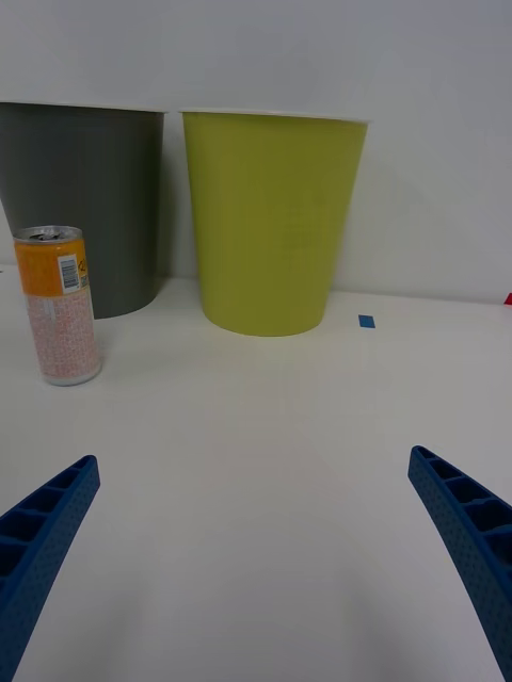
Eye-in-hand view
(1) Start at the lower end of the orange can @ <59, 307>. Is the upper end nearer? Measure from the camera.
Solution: yes
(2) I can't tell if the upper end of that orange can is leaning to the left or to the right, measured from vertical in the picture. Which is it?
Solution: left
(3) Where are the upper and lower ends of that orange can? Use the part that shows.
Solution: <46, 226> and <72, 384>
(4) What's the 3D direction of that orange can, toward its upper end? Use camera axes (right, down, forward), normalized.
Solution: x=0.06, y=-0.88, z=-0.46
